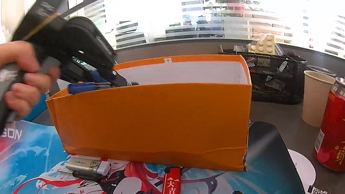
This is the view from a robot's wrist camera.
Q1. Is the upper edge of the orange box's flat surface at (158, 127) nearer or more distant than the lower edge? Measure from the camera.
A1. Nearer.

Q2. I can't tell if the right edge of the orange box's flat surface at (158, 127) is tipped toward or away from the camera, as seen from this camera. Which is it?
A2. Toward.

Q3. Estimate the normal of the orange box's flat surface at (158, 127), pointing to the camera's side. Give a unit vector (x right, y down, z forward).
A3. [-0.28, 0.35, -0.89]

